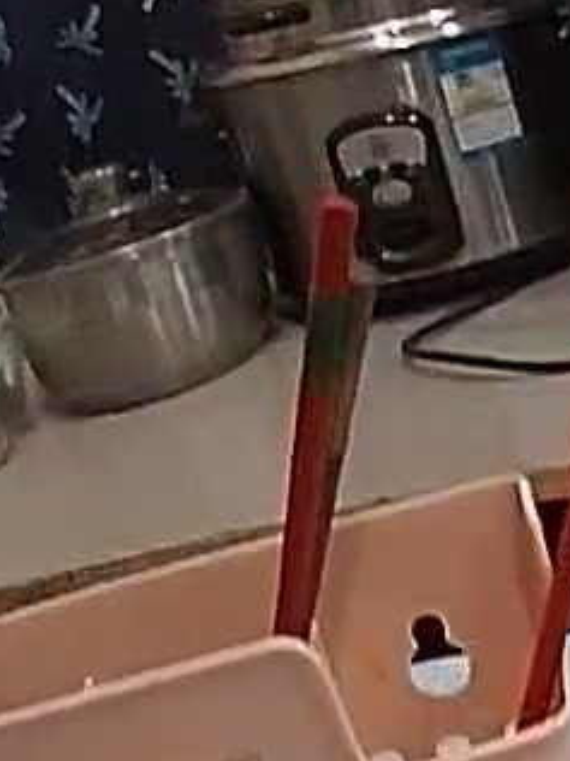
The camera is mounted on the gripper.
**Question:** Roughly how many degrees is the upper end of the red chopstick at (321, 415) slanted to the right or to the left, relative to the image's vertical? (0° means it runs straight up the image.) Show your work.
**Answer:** Ends: upper (346, 194); lower (297, 638)
Result: Right by 6 degrees.

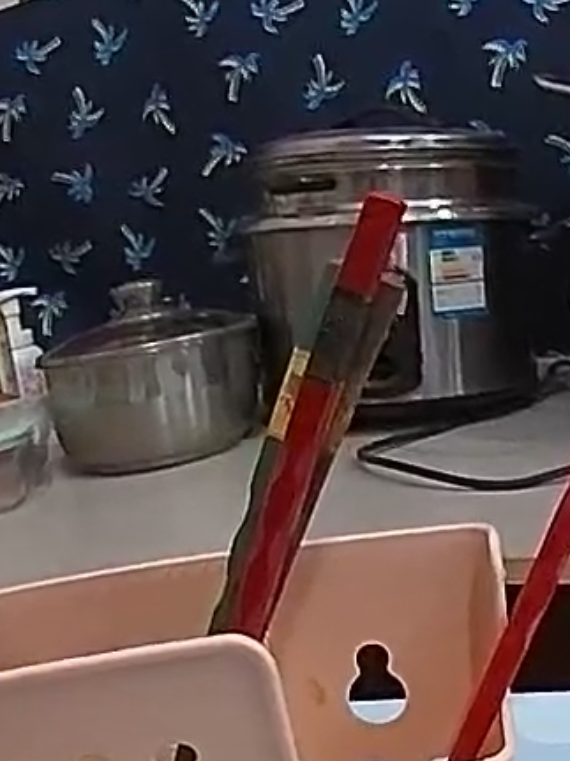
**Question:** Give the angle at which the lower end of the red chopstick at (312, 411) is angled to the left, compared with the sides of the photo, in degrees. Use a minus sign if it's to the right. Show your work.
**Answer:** Ends: lower (246, 633); upper (387, 194)
Result: 18

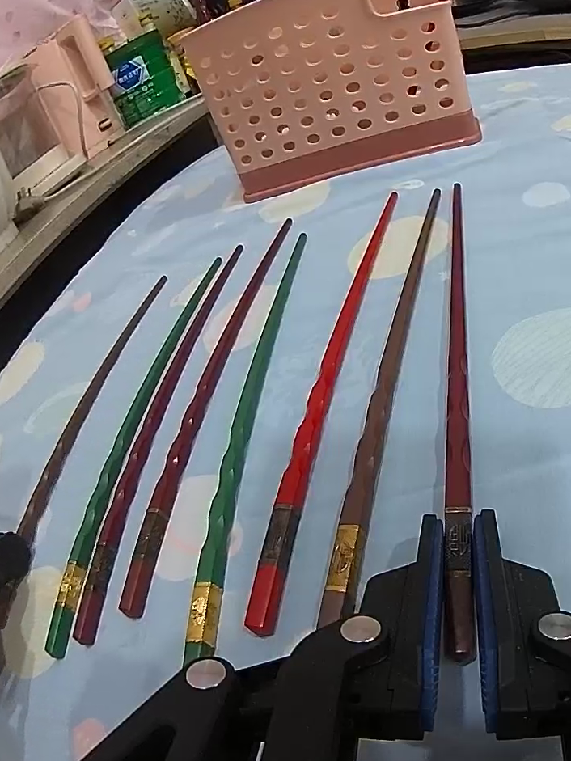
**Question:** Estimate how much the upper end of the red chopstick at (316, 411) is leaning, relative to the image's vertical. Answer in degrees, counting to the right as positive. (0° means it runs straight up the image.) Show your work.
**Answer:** Ends: upper (395, 192); lower (257, 634)
Result: 17

